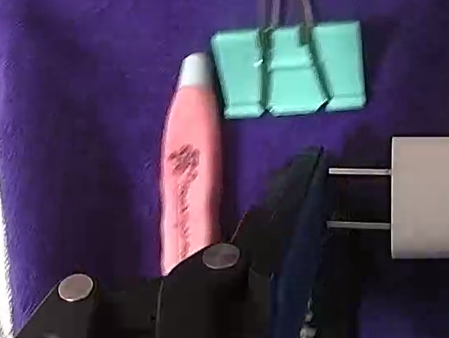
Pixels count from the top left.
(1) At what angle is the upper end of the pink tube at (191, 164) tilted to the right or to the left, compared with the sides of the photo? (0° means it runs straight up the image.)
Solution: 3° to the right.
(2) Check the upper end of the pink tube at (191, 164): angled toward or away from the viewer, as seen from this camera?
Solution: Away from the viewer.
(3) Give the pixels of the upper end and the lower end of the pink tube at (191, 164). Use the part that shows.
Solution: (199, 52) and (189, 276)
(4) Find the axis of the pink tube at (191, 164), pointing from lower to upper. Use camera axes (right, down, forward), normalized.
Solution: x=0.04, y=-0.97, z=0.25
